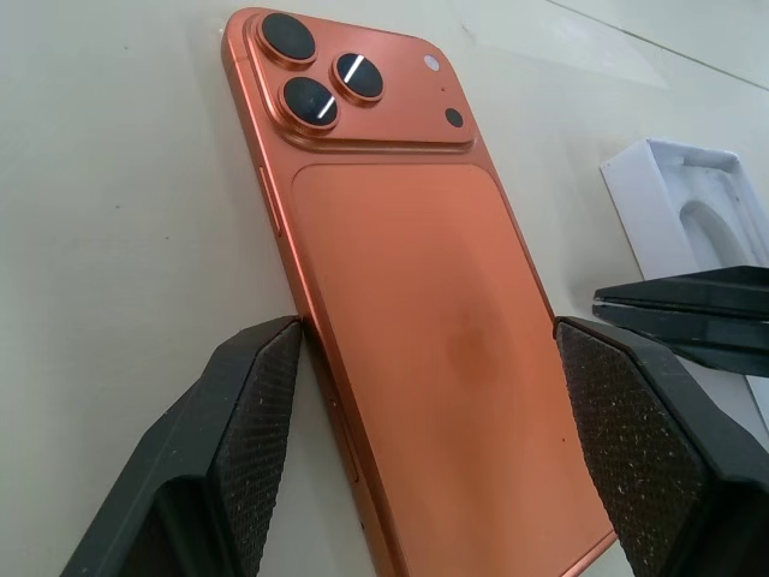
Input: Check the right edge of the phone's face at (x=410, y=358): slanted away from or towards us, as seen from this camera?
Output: away
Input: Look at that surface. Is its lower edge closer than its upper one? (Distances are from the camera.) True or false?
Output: true
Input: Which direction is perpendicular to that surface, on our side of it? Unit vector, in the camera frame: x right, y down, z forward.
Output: (0.53, -0.33, -0.78)
